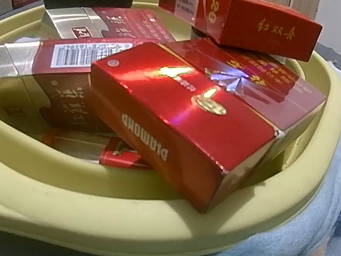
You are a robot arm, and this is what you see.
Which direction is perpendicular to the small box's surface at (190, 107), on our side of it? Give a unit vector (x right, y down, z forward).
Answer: (0.17, -0.68, -0.71)
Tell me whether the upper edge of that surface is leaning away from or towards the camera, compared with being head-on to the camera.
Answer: Away from the camera
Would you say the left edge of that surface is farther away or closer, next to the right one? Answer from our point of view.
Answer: Closer
